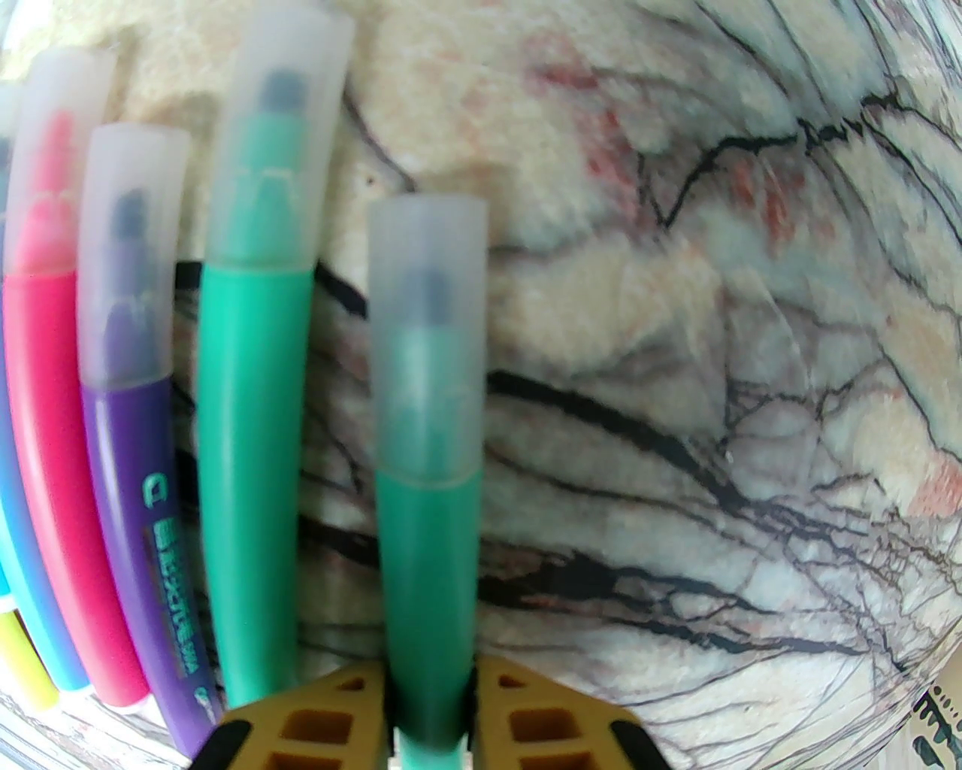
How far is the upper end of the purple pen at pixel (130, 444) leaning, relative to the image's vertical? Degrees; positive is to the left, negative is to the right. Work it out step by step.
Ends: upper (139, 123); lower (211, 753)
Result: 7

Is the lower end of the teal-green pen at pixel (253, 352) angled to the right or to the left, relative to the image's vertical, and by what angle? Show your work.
Ends: lower (260, 707); upper (314, 5)
Result: 4° left

